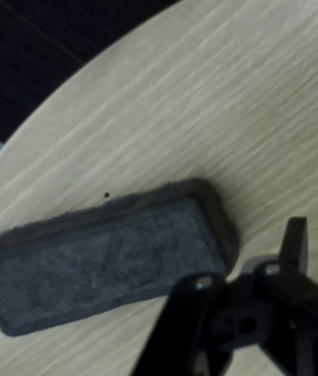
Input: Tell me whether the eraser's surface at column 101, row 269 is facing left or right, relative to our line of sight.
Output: left
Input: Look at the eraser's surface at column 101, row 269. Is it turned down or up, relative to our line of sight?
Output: down
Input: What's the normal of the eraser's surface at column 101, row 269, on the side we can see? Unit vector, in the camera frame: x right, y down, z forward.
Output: [-0.36, 0.31, -0.88]
